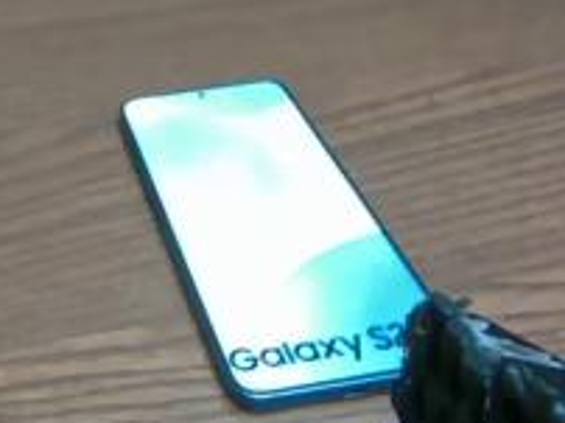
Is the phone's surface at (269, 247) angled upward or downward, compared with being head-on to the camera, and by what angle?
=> up by 47°
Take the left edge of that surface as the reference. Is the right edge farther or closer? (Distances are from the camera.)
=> farther
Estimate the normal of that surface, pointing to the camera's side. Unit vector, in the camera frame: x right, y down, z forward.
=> (0.11, -0.75, -0.66)
